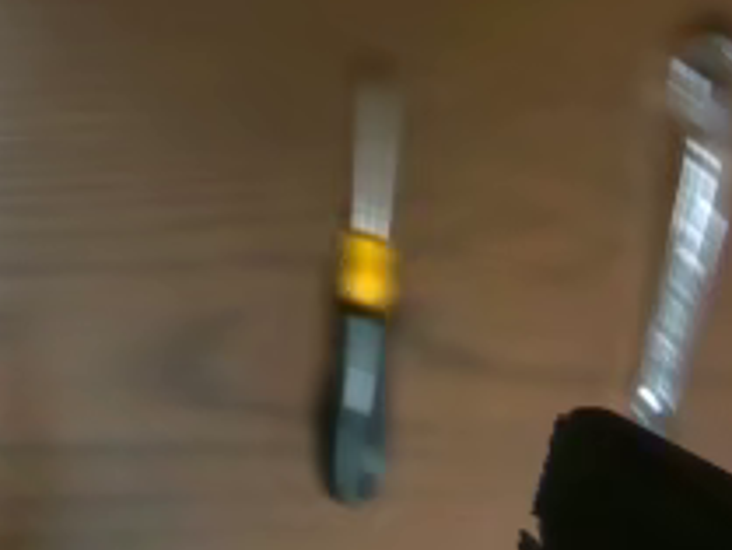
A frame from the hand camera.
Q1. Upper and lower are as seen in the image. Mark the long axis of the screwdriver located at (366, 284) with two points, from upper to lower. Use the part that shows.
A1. (379, 74) and (350, 503)

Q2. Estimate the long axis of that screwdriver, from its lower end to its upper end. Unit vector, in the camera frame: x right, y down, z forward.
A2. x=0.08, y=-0.94, z=-0.34

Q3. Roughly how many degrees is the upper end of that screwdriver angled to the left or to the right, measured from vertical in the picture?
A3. 4° right

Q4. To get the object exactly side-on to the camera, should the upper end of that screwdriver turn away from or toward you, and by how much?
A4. turn it 21° away from me

